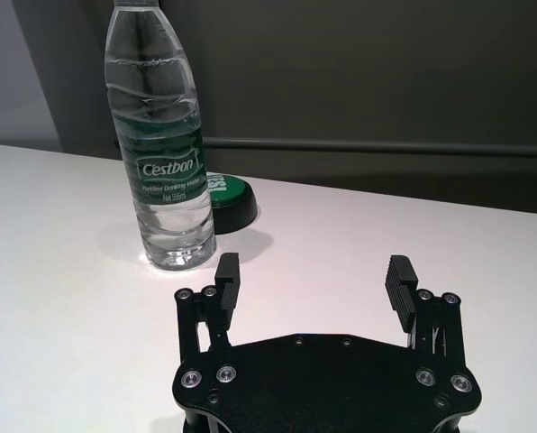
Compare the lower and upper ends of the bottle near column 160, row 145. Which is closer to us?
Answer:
the upper end
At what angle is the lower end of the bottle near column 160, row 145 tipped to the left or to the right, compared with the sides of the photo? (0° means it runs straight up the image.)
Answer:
10° to the right
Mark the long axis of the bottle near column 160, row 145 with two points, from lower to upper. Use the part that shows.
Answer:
column 181, row 269 and column 136, row 0
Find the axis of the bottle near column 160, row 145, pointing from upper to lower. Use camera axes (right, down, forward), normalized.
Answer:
(0.02, 0.88, 0.48)
